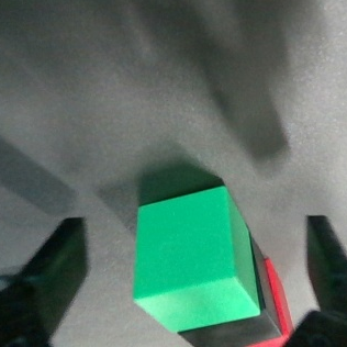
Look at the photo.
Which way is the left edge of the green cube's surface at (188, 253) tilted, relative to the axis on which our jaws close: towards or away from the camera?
away from the camera
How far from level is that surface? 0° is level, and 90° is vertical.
85°
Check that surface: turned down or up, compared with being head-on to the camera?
up
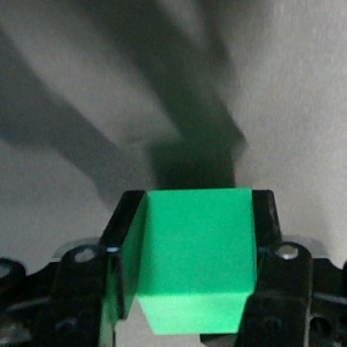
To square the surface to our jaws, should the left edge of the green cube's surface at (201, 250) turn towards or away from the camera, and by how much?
turn it 3° towards the camera
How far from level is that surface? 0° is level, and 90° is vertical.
87°
